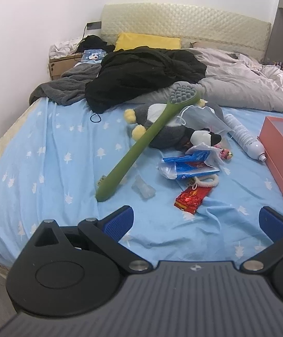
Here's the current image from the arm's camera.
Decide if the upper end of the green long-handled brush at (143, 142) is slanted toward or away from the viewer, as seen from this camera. away
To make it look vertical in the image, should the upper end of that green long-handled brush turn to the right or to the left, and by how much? turn it 40 degrees left
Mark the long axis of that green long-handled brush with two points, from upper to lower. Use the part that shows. (192, 86) and (98, 201)
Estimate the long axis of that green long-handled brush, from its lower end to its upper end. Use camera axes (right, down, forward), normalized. (0.58, -0.76, 0.31)
